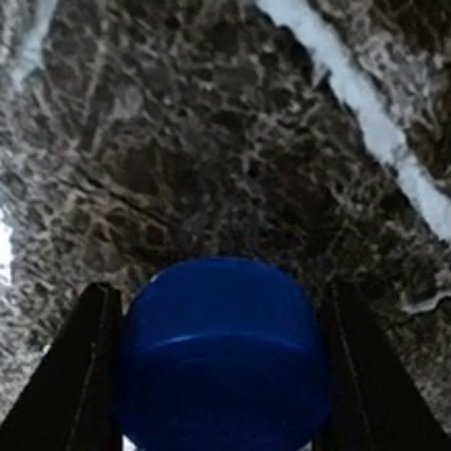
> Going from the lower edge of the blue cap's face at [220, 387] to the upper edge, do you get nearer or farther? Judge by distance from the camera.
Nearer.
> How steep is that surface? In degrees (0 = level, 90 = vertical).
4 degrees.
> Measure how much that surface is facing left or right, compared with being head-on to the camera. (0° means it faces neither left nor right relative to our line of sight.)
1 degree left.
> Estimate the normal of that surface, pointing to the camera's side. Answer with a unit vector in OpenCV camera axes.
x=0.00, y=0.41, z=-0.91
